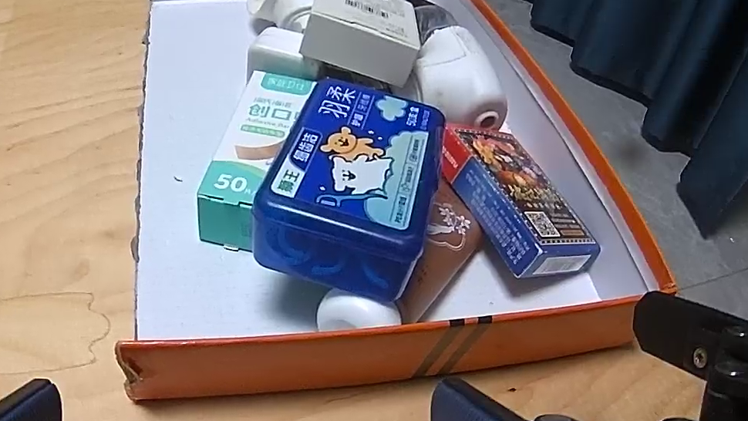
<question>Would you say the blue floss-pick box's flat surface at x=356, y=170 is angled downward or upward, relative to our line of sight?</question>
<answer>Up</answer>
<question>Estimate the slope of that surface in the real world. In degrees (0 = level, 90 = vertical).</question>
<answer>3 degrees</answer>
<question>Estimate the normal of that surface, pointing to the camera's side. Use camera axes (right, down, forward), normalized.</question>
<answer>x=0.20, y=-0.70, z=-0.68</answer>
